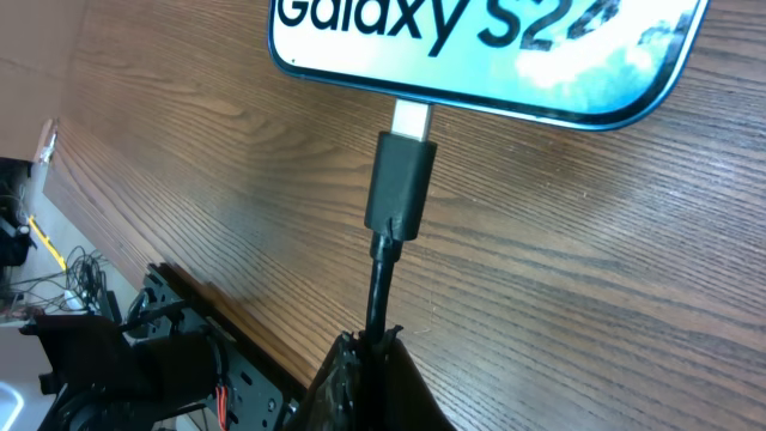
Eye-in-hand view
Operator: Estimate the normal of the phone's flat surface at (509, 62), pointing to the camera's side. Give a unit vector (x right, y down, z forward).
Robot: x=-0.50, y=0.12, z=-0.86
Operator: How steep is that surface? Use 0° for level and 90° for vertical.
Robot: 10°
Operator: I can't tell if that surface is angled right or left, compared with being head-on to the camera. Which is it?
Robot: Left
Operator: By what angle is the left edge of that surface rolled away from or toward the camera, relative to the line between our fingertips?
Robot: Away by 30°
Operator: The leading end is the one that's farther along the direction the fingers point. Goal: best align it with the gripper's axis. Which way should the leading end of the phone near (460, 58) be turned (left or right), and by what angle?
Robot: Turn it right by 58°
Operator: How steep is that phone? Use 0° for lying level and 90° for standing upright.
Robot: 3°
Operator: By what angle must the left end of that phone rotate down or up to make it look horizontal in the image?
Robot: Turn it down by 4°
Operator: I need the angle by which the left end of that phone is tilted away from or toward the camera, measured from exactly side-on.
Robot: Away by 26°
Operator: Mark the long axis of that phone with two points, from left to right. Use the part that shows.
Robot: (269, 45) and (682, 76)
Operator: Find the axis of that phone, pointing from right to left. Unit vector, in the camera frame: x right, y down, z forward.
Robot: x=-0.85, y=-0.26, z=0.46
